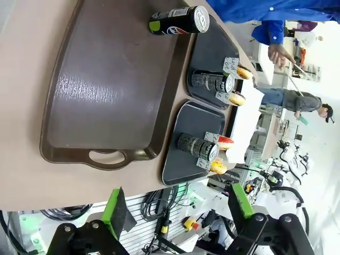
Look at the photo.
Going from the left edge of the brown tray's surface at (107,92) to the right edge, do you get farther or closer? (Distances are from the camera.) Farther.
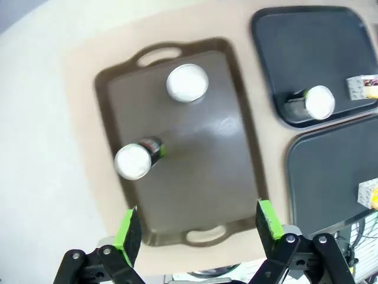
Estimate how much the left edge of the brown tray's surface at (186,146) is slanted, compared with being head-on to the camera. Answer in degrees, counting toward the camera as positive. -4
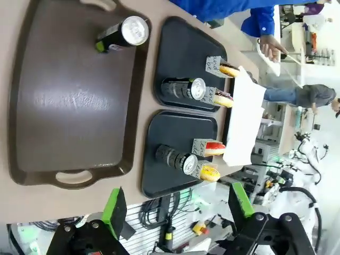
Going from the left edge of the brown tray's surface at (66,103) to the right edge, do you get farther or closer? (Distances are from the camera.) Farther.
